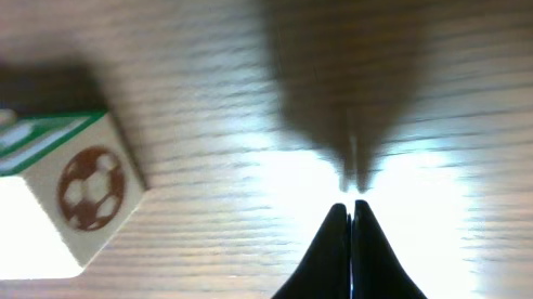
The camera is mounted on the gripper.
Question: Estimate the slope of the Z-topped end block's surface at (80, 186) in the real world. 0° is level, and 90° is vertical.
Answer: 90°

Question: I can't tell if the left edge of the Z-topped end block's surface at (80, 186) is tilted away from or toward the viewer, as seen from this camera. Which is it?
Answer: toward

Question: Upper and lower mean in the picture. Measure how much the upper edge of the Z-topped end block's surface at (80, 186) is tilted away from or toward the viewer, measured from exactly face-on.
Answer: away by 2°

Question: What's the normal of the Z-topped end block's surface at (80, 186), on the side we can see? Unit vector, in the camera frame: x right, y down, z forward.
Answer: [0.93, -0.08, -0.36]

